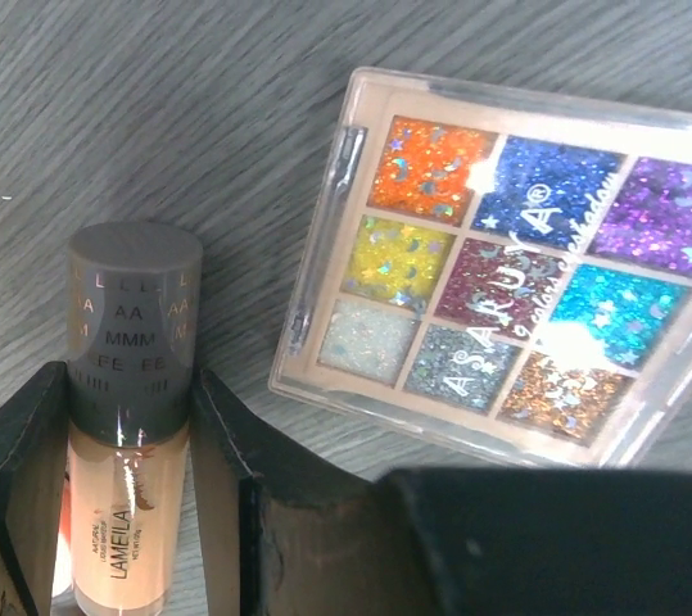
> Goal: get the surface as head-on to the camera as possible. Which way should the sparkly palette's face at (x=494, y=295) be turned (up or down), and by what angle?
turn it 24 degrees up
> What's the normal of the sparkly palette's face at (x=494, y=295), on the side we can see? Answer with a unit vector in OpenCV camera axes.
[-0.08, 0.42, -0.90]
